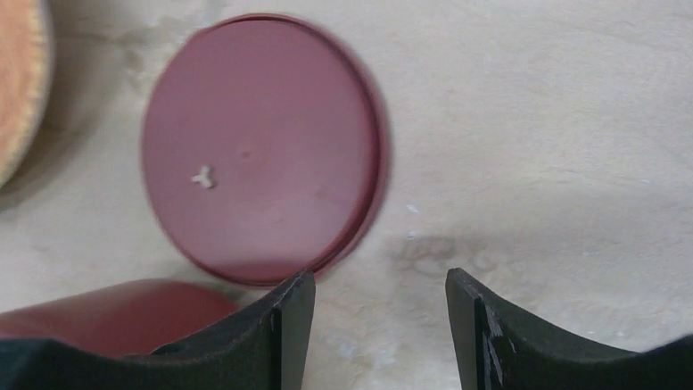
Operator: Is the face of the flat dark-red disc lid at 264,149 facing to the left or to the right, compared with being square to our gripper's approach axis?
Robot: left
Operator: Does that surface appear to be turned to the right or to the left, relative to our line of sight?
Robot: left
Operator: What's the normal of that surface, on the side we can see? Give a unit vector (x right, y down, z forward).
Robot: (-0.31, -0.01, -0.95)
